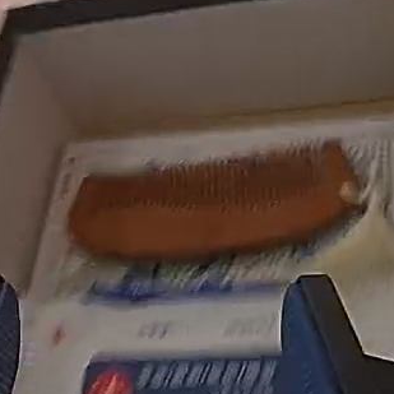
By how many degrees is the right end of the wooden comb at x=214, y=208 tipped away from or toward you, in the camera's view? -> toward me by 11°
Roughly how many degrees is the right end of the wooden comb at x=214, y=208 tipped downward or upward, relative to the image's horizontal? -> upward by 8°
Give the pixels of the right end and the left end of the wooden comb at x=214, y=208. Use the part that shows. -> x=360, y=186 and x=67, y=226
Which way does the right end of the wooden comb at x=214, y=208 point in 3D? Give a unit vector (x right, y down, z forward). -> [0.97, -0.13, -0.20]
